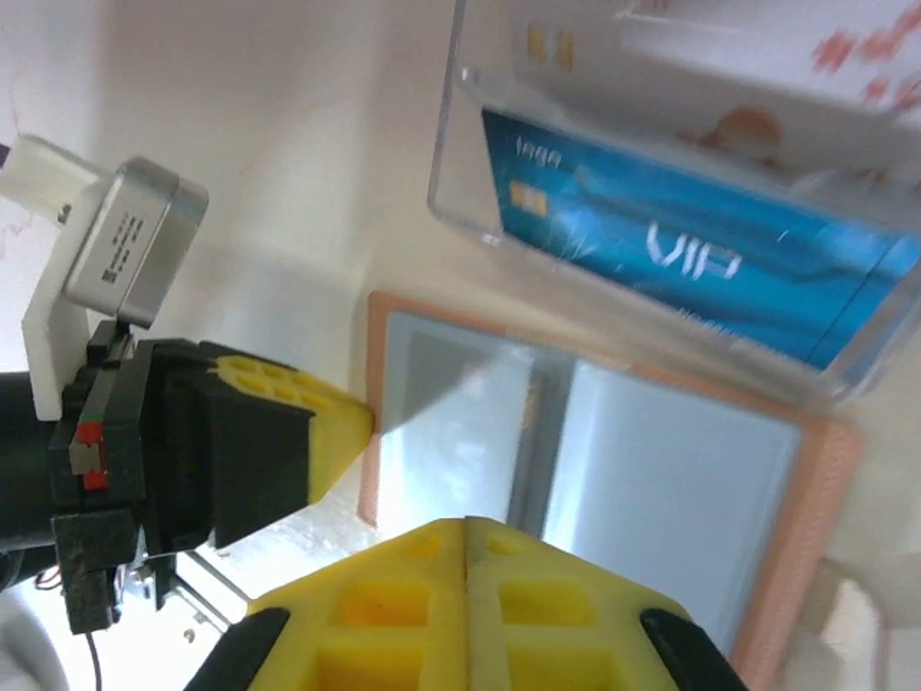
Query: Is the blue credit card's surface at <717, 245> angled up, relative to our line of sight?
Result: Nope
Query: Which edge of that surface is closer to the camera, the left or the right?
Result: Right
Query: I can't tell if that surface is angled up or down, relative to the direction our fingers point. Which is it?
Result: Down
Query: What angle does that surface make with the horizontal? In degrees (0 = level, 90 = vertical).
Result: 36°
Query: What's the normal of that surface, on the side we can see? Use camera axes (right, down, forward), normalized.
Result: (-0.56, 0.70, -0.45)
